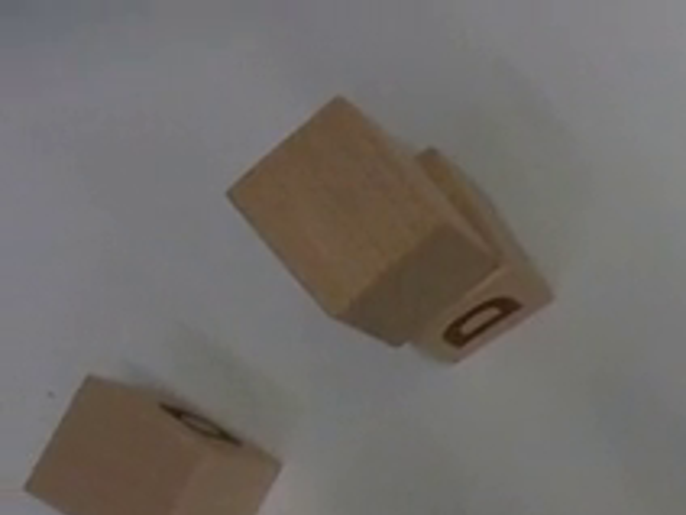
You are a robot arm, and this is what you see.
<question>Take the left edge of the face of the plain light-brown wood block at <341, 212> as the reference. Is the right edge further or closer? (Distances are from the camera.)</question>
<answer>closer</answer>
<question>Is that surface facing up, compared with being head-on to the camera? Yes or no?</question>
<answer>yes</answer>
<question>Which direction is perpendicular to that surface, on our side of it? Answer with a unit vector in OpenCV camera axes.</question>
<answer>(-0.41, -0.23, -0.88)</answer>
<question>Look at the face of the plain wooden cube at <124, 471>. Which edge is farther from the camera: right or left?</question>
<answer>the left edge</answer>
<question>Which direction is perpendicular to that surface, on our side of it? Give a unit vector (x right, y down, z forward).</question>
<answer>(-0.40, -0.26, -0.88)</answer>
